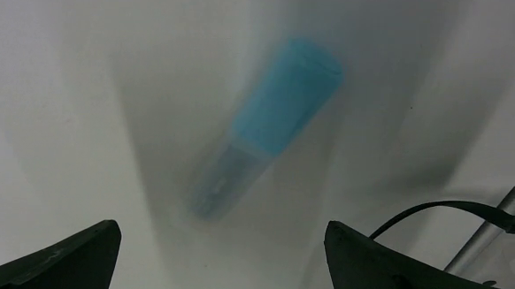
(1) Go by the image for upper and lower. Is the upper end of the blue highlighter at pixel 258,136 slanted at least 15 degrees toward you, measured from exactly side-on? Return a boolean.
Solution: True
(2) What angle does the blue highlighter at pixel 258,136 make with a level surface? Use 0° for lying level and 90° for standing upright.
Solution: 1 degree.
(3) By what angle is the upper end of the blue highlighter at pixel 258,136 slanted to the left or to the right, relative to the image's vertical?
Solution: 36 degrees right.
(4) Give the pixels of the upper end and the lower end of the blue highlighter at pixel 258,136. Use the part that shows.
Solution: 322,49 and 199,217
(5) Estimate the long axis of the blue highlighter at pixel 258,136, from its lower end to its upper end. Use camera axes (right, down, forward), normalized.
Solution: [0.48, -0.64, -0.60]
